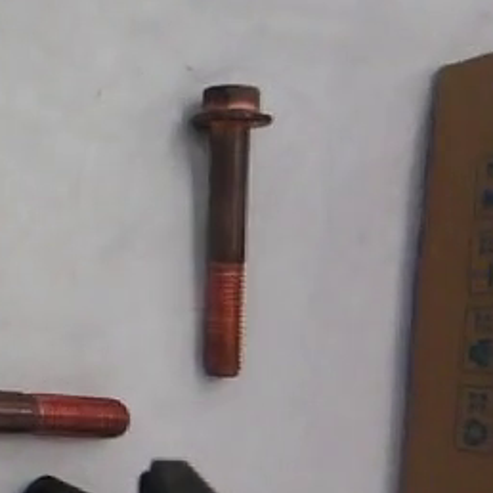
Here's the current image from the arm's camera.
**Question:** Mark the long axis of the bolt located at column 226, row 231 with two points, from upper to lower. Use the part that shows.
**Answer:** column 232, row 84 and column 221, row 376

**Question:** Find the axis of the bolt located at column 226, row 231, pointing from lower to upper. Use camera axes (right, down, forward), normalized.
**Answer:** [0.03, -1.00, 0.03]

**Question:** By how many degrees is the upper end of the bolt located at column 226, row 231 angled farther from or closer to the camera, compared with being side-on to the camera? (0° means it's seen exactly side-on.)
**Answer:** farther from the camera by 3°

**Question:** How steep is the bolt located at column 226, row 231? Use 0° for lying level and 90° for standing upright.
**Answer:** 4°

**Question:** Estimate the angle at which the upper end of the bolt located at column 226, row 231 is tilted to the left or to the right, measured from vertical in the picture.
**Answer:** to the right by 2°

